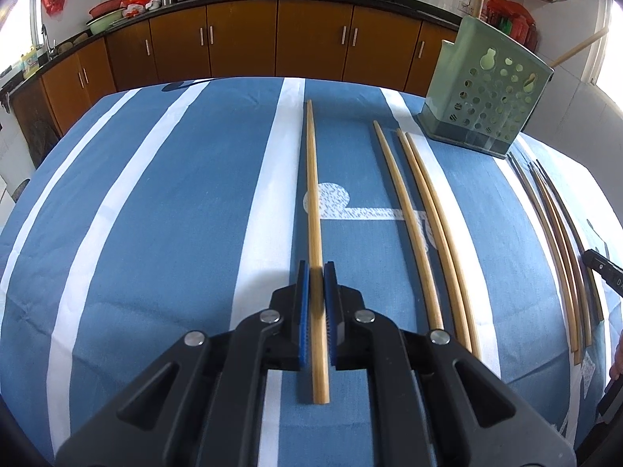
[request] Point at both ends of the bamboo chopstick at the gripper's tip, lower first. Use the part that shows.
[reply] (321,404) and (309,100)
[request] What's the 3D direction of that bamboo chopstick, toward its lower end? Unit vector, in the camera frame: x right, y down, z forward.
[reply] [0.03, 0.83, -0.56]
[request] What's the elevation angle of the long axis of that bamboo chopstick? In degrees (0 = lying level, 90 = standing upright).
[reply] 1°.
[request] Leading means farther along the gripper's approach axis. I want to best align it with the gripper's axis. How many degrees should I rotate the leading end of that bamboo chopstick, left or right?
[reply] Turn it right by 2°.
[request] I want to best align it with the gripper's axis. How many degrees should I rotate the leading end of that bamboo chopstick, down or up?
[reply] Turn it down by 35°.
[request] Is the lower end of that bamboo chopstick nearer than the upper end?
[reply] Yes.
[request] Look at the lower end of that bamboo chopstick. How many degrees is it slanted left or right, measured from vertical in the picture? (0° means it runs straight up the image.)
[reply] Right by 2°.
